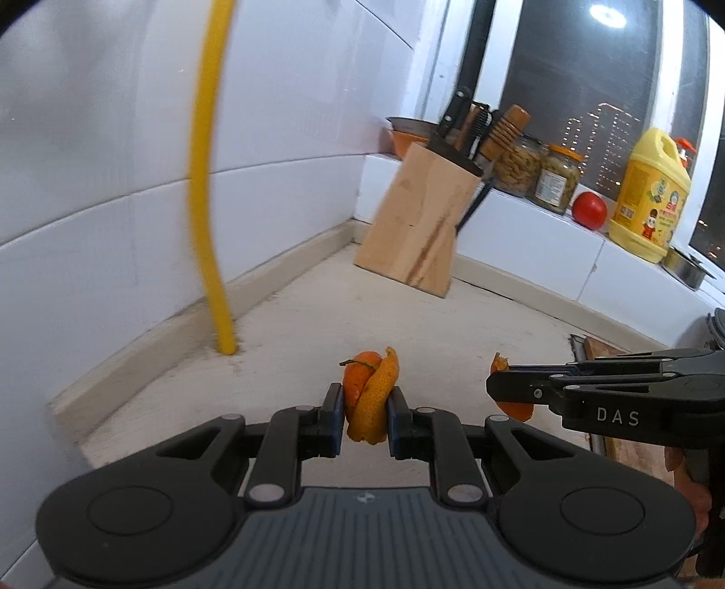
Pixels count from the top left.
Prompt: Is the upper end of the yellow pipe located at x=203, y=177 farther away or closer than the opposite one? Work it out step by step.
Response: Ends: upper x=218, y=0; lower x=220, y=357
Axis, lower to upper (right, down, forward): x=0.11, y=-0.88, z=-0.47
Result: Closer.

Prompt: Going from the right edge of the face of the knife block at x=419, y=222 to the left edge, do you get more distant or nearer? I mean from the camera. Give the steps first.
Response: Normal (right, down, forward): x=-0.36, y=0.40, z=-0.85
Result: More distant.

